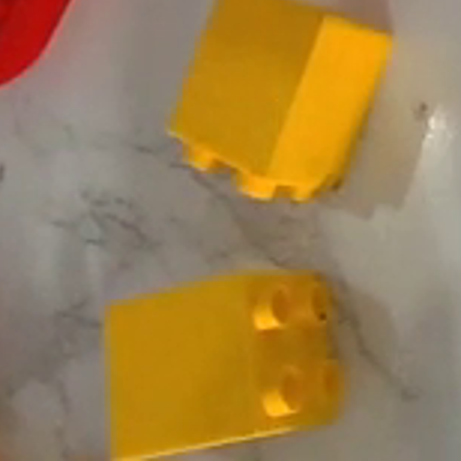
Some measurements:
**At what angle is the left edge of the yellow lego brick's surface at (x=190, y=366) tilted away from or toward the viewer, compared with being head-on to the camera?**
away by 36 degrees

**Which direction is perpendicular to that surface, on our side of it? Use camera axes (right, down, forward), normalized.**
x=-0.57, y=-0.03, z=-0.82

